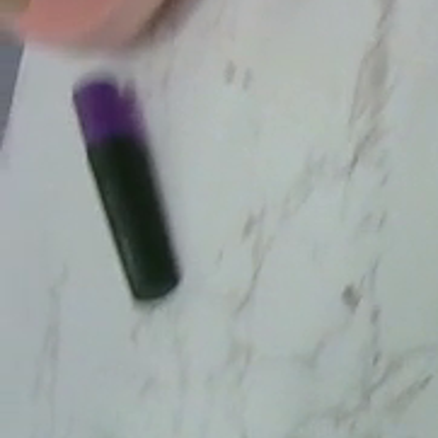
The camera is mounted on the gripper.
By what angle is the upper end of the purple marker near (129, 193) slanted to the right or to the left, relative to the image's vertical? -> 15 deg left
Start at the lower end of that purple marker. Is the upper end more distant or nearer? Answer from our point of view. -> More distant
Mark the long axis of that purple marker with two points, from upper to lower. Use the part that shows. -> (97, 78) and (158, 300)
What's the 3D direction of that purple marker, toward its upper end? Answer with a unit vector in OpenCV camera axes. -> [-0.18, -0.88, 0.45]
